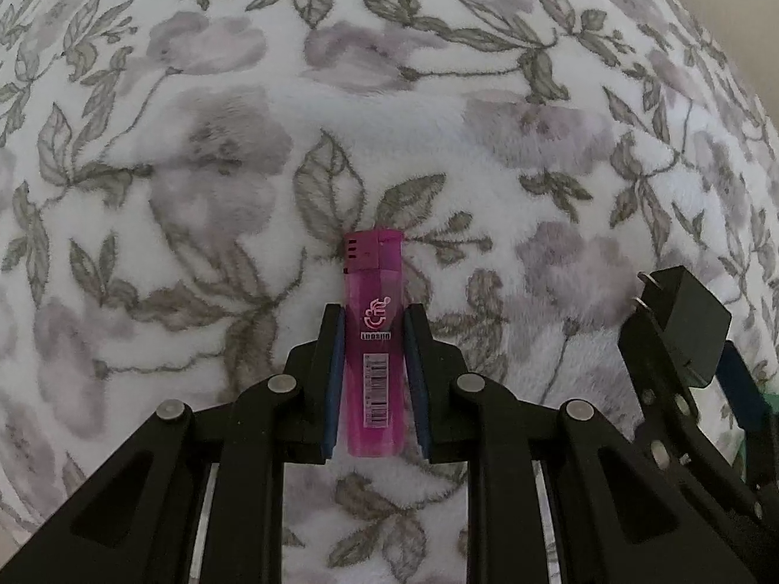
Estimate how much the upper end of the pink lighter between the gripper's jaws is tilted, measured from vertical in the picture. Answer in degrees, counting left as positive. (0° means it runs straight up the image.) 2
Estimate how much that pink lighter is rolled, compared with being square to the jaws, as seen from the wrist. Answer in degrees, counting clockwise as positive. -3
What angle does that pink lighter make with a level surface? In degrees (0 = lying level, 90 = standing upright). 4°
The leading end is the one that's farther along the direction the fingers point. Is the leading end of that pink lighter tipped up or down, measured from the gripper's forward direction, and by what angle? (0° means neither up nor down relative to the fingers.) 58° up
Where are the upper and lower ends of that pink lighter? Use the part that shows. (370, 229) and (378, 456)
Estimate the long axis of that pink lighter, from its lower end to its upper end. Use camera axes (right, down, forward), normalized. [-0.05, -0.99, 0.10]
